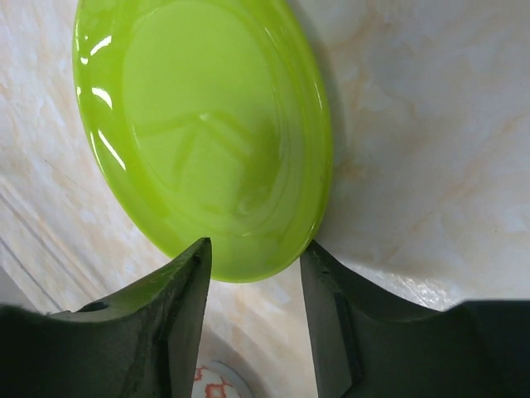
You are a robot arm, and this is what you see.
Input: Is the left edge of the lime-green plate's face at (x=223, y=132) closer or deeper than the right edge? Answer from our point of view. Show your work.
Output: Normal (right, down, forward): [-0.54, 0.37, -0.76]
Result: Deeper.
